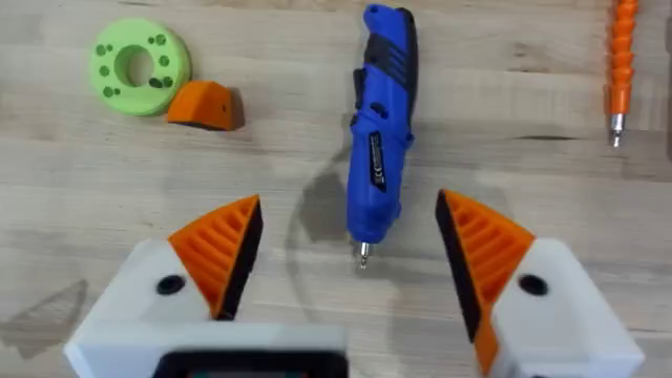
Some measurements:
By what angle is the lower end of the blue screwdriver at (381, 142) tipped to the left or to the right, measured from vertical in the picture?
8° left

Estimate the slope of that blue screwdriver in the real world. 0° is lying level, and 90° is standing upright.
3°

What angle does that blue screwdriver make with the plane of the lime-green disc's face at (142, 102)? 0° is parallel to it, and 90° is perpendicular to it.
3°

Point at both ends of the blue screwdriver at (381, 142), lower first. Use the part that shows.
(364, 268) and (399, 6)

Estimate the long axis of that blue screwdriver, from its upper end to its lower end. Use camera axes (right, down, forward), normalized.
[-0.13, 0.99, 0.03]

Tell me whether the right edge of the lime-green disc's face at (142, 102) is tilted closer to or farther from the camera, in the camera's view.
Closer

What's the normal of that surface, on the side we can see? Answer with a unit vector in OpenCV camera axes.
[-0.07, 0.07, -1.00]

